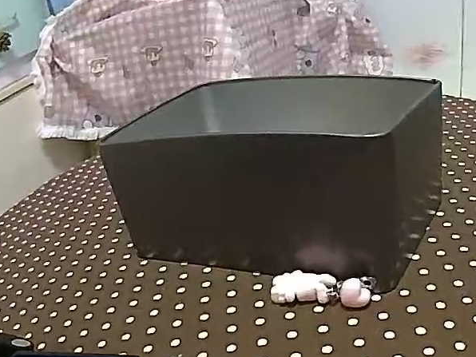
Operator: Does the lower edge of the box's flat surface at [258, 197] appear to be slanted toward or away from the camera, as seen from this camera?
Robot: away
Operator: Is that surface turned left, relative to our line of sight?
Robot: yes
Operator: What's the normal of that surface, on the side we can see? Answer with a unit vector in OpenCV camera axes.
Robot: x=-0.52, y=0.43, z=-0.74
